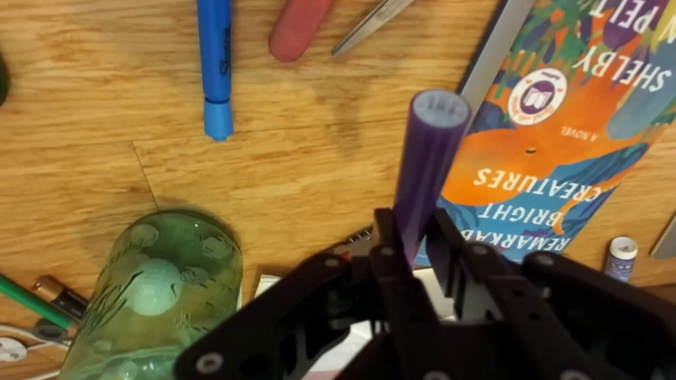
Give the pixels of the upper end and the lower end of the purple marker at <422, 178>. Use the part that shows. <446, 90> and <399, 263>
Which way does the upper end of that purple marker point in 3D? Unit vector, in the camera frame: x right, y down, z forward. (0.02, -0.65, -0.76)
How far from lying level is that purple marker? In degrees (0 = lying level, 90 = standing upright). 12°
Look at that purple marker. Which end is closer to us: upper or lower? the upper end
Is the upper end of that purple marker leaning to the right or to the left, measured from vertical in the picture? to the right
